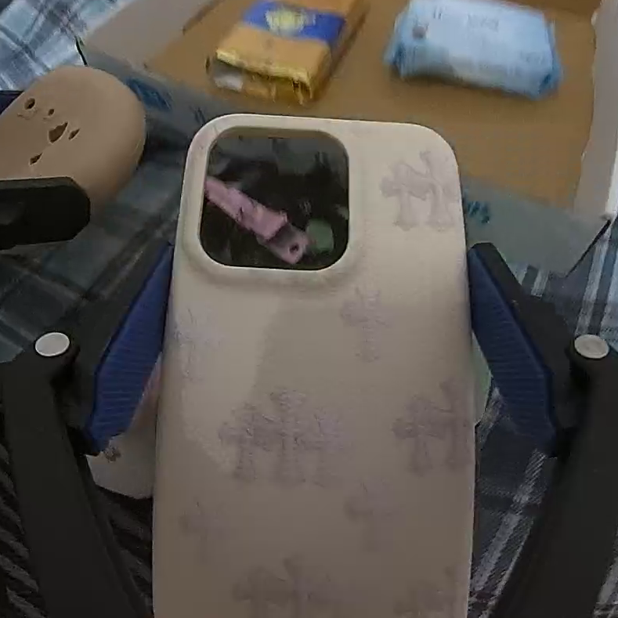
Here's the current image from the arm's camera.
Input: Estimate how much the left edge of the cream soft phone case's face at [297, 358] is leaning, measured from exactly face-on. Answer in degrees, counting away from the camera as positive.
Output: 3
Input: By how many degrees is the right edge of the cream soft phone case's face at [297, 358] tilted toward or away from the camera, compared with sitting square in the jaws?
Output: 1 deg toward
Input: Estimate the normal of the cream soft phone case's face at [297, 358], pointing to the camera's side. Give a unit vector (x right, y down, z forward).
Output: x=-0.02, y=-0.20, z=-0.98
